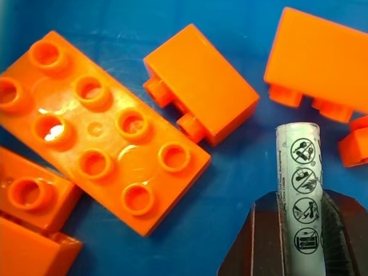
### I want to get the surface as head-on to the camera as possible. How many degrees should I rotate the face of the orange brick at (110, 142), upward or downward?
turn it downward by 16 degrees

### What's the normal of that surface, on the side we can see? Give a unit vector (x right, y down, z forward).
(-0.04, -0.29, -0.96)

